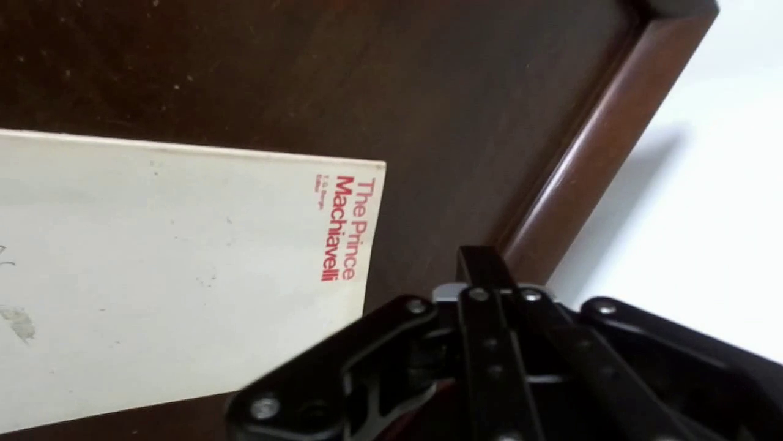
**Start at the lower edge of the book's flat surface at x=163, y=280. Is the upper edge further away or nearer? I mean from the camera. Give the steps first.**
Normal (right, down, forward): [0.49, 0.33, -0.80]
Result: Nearer

